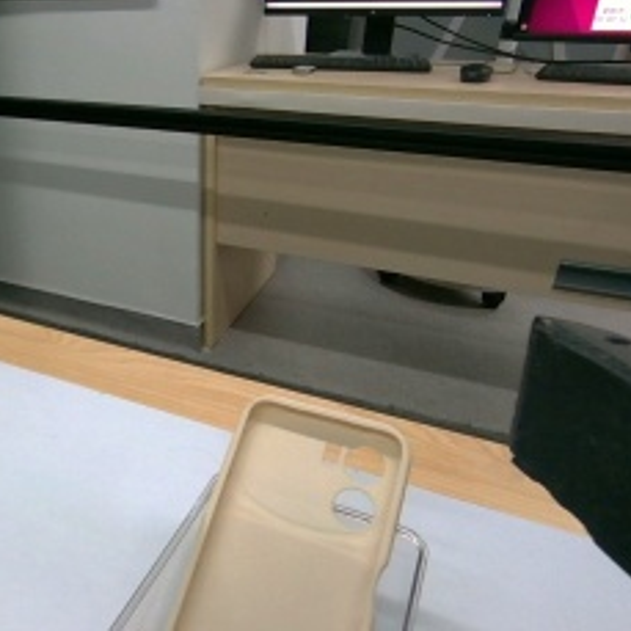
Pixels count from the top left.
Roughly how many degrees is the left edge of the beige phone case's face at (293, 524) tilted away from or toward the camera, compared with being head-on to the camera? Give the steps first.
Normal (right, down, forward): (-0.03, -0.52, -0.85)
Result: 3° away

